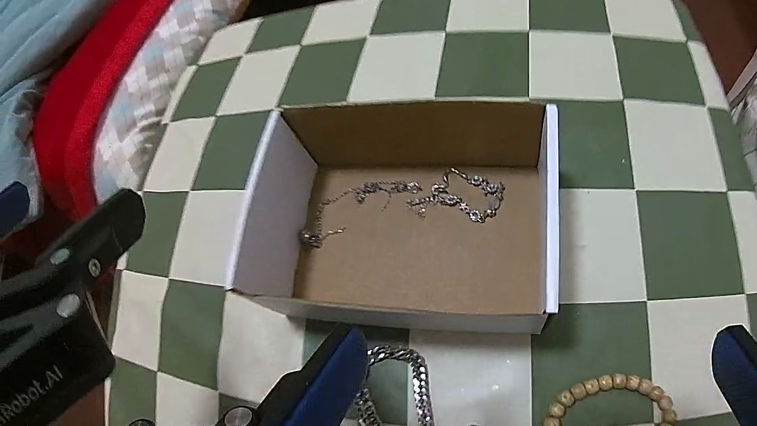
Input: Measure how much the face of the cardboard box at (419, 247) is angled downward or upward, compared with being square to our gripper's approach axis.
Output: 38 degrees upward
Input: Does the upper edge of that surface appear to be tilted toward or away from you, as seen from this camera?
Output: Away from me
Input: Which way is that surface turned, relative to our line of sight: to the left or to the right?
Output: To the left
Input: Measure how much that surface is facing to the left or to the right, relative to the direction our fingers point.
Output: 4 degrees to the right
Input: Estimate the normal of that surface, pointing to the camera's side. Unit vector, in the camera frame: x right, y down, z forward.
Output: x=-0.30, y=-0.38, z=-0.88
